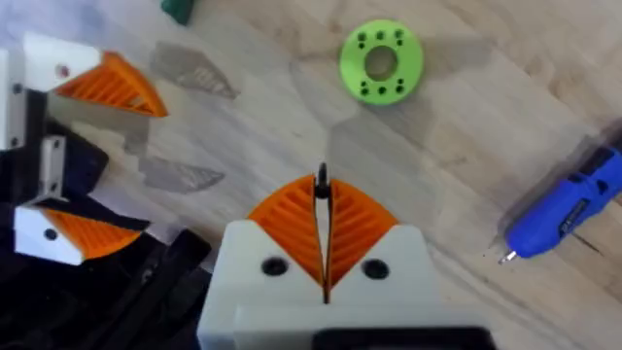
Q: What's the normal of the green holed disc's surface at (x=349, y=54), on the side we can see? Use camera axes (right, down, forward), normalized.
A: [-0.09, 0.34, -0.94]
